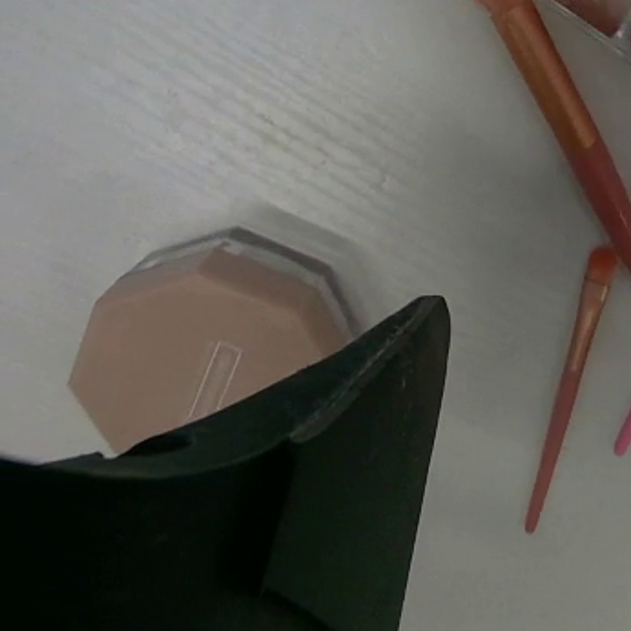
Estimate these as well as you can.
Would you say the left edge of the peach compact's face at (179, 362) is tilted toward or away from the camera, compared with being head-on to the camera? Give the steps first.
Normal (right, down, forward): (-0.22, 0.46, -0.86)
Result: Away.
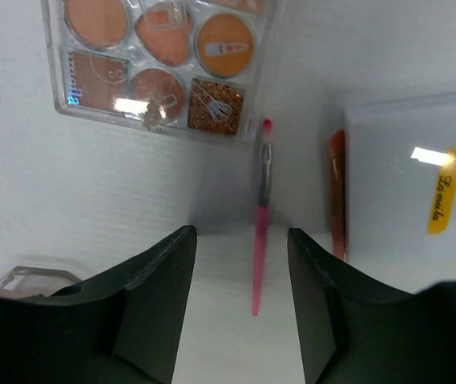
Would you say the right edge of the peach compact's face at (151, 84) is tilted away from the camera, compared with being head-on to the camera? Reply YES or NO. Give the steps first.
Normal (right, down, forward): (-0.07, 0.58, -0.81)
Result: NO
